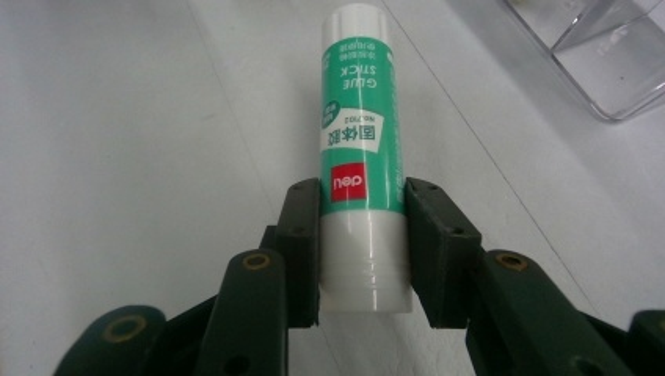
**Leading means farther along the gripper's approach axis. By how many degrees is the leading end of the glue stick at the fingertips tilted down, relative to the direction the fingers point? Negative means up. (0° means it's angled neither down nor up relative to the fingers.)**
-54

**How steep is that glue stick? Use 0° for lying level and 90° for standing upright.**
1 degree

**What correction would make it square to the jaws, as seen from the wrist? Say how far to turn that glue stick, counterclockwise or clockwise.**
turn it 1 degree clockwise

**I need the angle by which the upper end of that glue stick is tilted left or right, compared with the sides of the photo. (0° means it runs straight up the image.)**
3 degrees left

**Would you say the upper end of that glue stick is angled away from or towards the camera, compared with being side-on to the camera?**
away

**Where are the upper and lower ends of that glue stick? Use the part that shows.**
354,3 and 368,311

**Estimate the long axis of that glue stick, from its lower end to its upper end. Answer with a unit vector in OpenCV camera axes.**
[-0.01, -0.95, 0.31]

